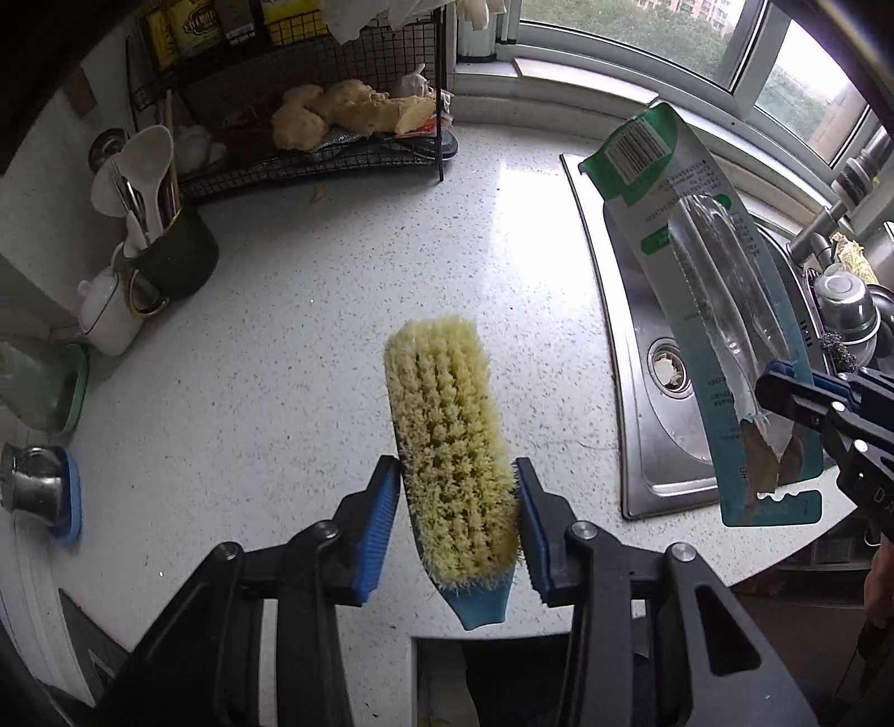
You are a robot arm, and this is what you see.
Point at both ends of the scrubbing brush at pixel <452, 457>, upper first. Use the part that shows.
<428, 317> and <478, 596>
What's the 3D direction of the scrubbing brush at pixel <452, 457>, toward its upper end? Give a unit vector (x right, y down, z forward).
(-0.17, -0.92, 0.35)
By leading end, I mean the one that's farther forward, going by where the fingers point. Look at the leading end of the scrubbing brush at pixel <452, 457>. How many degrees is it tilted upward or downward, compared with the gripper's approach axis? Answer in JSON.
{"direction": "up", "degrees": 56}
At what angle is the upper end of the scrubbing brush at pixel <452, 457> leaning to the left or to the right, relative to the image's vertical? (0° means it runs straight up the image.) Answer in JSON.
{"direction": "left", "degrees": 10}
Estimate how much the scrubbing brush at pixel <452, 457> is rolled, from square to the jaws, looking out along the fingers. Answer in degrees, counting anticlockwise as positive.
12
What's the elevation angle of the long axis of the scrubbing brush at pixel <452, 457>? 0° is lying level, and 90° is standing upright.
1 degree
